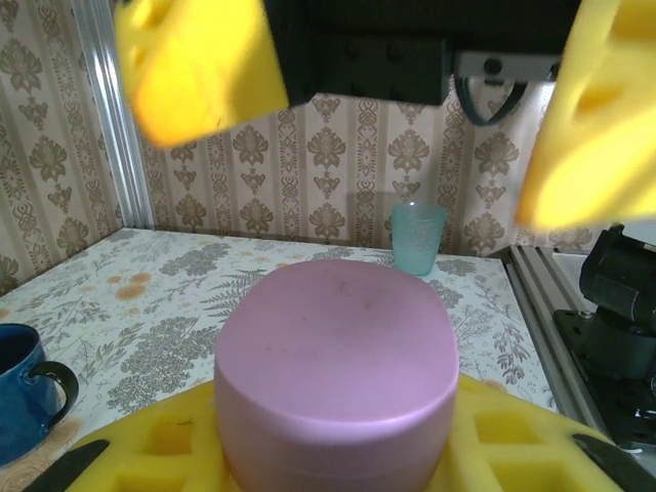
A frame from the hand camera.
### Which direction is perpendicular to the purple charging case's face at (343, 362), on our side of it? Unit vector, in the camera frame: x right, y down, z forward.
x=0.07, y=-0.93, z=-0.37

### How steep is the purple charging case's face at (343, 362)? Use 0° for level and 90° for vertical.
5 deg

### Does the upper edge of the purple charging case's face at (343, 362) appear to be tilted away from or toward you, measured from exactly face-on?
away

